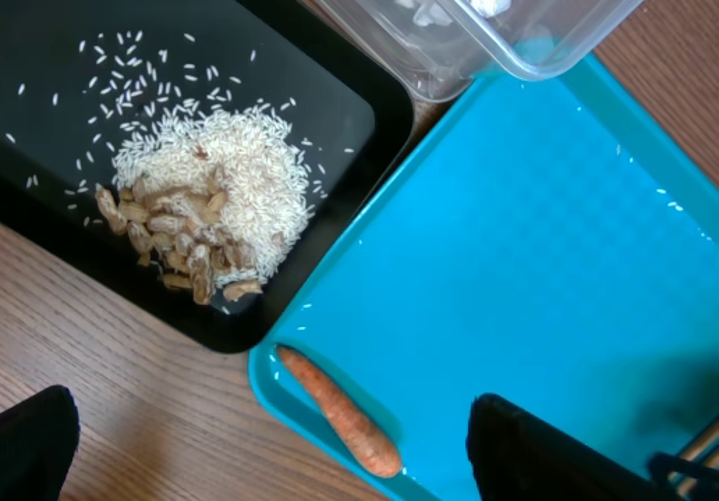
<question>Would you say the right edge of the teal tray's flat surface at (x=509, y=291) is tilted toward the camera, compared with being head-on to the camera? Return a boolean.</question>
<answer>False</answer>
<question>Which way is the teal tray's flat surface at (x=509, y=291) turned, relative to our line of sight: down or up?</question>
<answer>Down.</answer>
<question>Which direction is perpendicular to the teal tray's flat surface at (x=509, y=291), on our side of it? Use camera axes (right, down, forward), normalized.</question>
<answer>[0.24, 0.22, -0.95]</answer>
